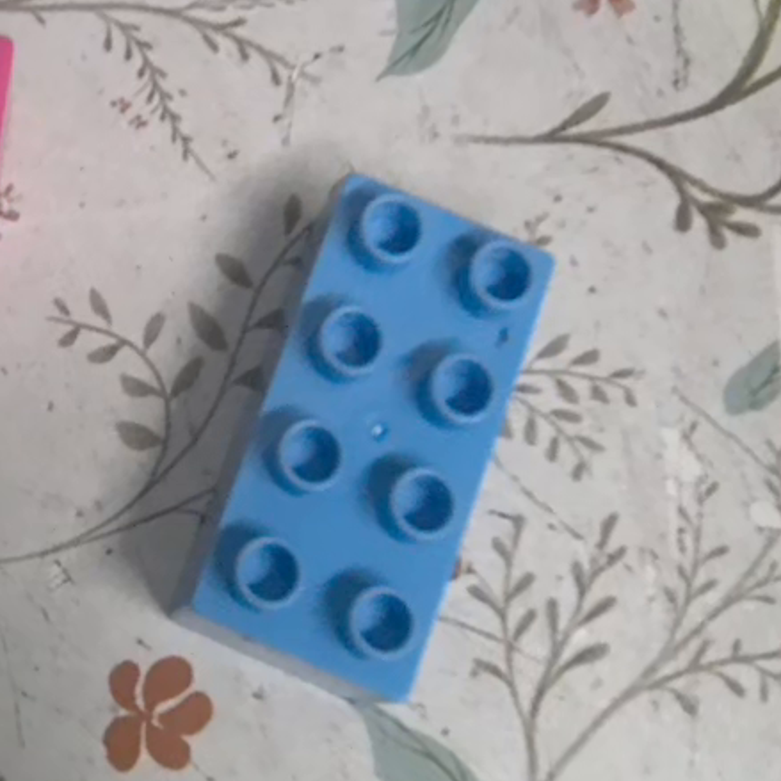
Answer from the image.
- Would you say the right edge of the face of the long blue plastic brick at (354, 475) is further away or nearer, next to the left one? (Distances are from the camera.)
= Further away
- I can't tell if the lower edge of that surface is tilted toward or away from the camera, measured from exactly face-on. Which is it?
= Toward
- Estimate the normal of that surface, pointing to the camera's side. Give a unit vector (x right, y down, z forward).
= [0.31, -0.26, -0.91]
